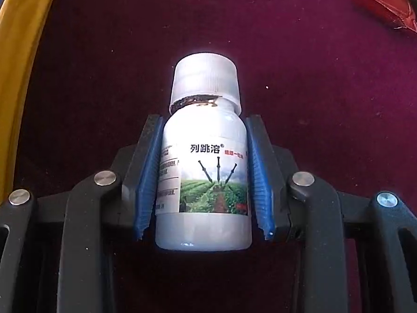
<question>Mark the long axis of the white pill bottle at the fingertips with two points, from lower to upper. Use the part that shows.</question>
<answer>(203,251) and (206,53)</answer>
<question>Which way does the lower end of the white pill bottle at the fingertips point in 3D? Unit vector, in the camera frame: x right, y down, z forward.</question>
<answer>[-0.01, 0.90, -0.43]</answer>
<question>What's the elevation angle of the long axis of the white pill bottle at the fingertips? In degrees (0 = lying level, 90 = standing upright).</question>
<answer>9 degrees</answer>
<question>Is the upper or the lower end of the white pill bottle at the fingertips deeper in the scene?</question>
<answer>Upper</answer>
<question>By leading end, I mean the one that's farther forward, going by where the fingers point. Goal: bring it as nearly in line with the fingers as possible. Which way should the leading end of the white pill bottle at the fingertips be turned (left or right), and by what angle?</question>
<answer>Turn it left by 2 degrees</answer>
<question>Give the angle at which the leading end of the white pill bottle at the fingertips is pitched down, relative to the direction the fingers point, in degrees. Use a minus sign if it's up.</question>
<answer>-29</answer>
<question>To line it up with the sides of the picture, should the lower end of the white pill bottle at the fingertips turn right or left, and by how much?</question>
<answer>Turn it right by 1 degree</answer>
